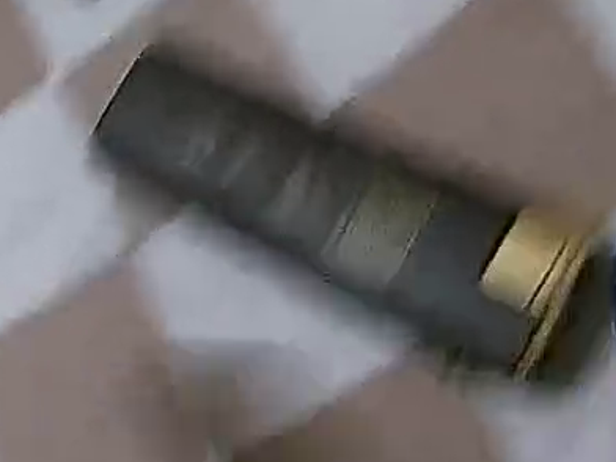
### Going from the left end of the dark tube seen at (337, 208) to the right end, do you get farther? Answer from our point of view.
no

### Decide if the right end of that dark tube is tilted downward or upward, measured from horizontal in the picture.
downward

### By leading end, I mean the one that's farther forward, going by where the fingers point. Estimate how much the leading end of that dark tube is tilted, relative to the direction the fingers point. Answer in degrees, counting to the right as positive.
-49

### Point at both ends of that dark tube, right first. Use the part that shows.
(559, 322) and (119, 86)

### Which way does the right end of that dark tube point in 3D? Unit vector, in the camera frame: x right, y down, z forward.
(0.77, 0.44, -0.47)

